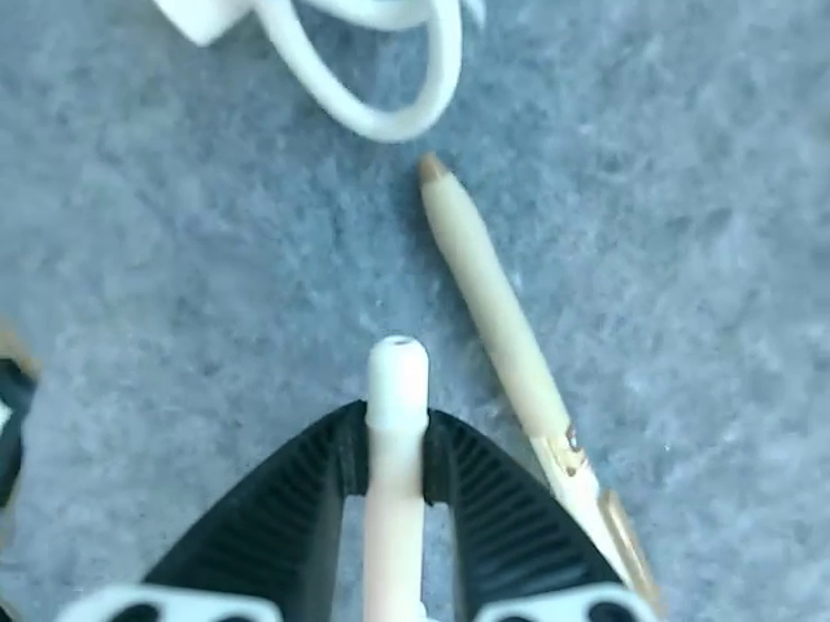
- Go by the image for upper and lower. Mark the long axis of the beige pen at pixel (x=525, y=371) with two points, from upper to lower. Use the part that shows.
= (x=420, y=157) and (x=645, y=617)
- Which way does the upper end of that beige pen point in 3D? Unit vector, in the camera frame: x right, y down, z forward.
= (-0.45, -0.88, -0.14)
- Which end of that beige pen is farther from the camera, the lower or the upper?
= the lower end
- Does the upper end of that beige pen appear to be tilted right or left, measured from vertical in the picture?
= left
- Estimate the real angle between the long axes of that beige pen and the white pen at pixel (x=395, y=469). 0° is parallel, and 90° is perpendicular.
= 27 deg
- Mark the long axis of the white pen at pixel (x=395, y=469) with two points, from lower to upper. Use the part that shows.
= (x=394, y=621) and (x=395, y=336)
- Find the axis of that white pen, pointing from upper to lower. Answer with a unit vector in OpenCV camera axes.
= (-0.01, 0.98, 0.19)
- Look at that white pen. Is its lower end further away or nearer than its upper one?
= further away
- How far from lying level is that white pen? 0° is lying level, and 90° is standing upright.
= 2 deg
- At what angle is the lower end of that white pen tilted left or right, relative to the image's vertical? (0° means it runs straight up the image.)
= 0 deg
